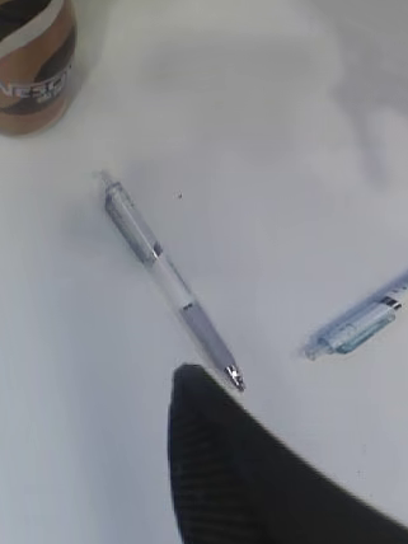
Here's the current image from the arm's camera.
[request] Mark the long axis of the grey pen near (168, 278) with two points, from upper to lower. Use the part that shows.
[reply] (98, 174) and (244, 389)
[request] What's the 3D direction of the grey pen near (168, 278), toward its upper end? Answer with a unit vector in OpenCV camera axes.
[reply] [-0.56, -0.83, 0.01]
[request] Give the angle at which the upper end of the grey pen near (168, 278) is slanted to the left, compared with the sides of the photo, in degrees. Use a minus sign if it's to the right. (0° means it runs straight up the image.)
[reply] 34
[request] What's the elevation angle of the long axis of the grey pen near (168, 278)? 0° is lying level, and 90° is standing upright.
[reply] 1°
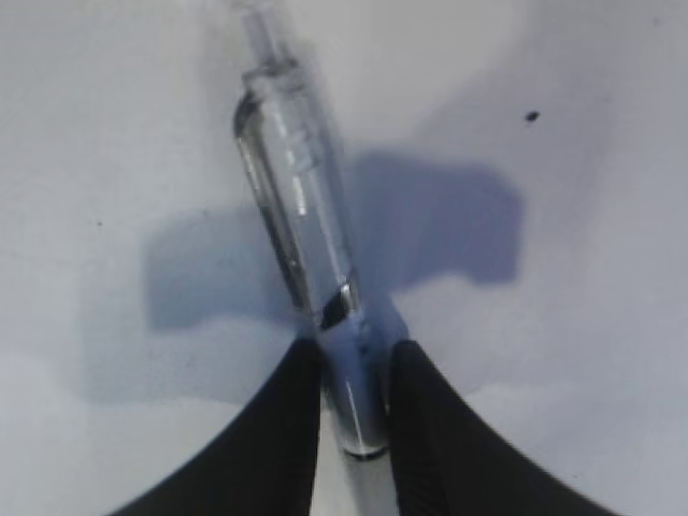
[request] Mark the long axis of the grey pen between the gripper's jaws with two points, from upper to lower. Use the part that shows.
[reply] (242, 10) and (374, 456)
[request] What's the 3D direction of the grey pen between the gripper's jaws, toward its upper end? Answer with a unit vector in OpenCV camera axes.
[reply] [-0.25, -0.91, -0.32]
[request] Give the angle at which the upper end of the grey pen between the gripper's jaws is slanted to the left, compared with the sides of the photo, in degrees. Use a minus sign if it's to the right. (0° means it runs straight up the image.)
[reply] 16
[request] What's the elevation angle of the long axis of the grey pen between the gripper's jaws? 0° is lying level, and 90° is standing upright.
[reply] 1°
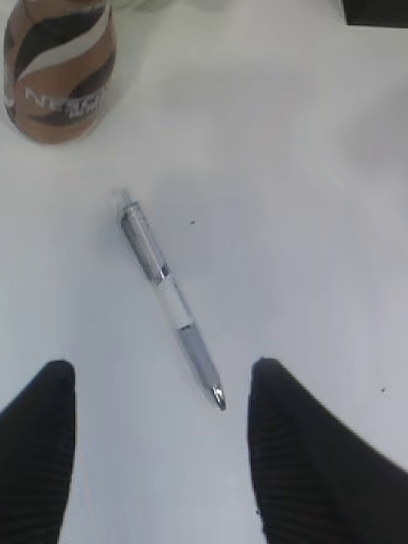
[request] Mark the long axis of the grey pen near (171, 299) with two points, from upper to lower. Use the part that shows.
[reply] (120, 194) and (224, 409)
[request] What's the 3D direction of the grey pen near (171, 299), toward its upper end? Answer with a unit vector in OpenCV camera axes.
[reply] [-0.44, -0.90, 0.01]
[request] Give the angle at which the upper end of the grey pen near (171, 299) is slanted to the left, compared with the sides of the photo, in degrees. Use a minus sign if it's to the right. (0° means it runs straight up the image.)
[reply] 26
